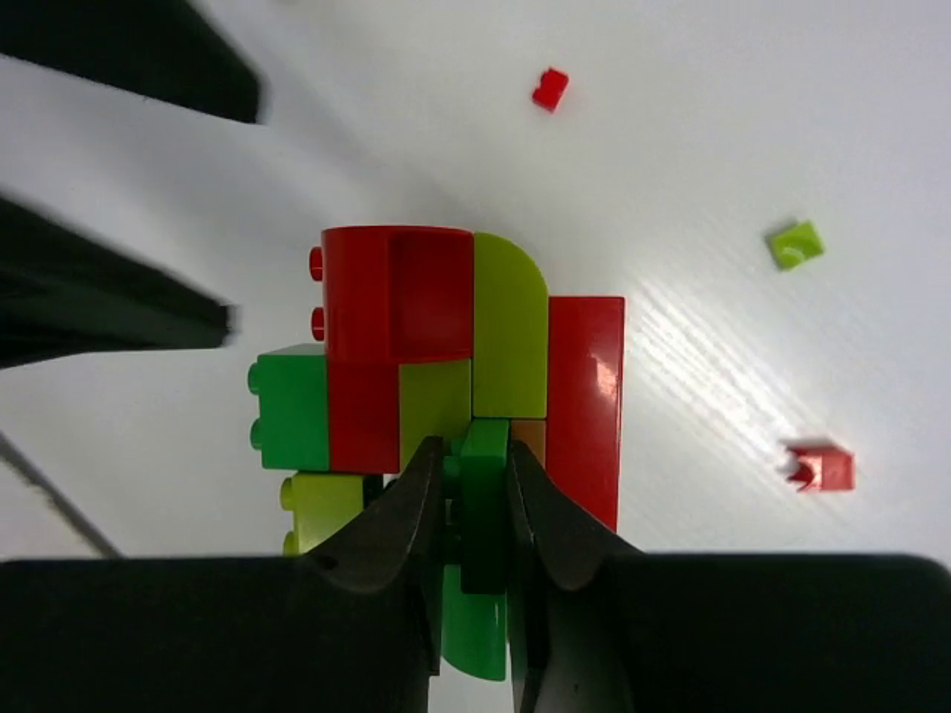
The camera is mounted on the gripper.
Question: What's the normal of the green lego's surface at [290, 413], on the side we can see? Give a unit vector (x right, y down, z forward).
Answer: x=-0.16, y=0.11, z=-0.98

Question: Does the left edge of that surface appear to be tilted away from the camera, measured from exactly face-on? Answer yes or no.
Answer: Yes.

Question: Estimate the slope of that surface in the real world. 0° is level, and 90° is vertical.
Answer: 2 deg.

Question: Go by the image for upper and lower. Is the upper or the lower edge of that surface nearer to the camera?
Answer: Upper.

